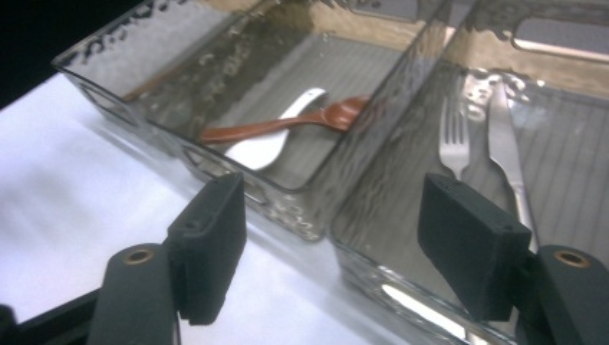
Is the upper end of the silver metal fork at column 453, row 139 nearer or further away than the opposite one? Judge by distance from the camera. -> Further away
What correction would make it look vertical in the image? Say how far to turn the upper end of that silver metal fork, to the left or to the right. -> Turn it 7 degrees to the right
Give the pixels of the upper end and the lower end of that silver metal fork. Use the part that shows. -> column 449, row 97 and column 458, row 180
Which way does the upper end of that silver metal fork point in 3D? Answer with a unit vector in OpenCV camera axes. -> (0.17, -0.82, 0.54)
